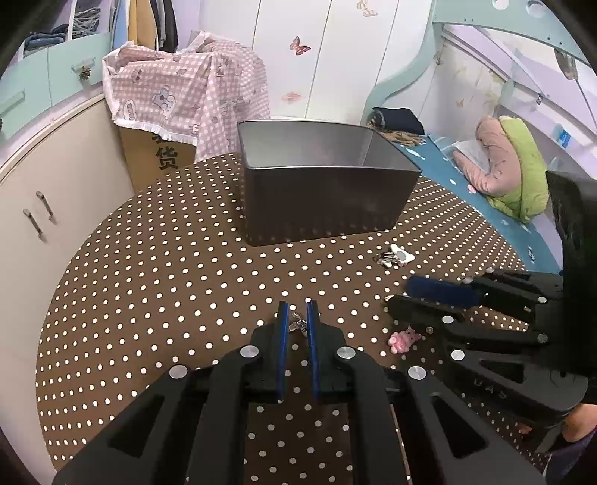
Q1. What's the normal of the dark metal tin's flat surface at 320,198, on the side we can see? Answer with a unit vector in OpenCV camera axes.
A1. (0.27, 0.74, -0.61)

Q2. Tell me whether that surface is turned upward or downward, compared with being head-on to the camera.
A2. Downward.

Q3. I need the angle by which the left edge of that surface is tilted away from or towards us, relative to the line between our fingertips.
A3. 16° towards us.

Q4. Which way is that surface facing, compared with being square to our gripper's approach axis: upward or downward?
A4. Downward.

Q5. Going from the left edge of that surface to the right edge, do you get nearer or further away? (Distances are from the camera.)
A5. Further away.

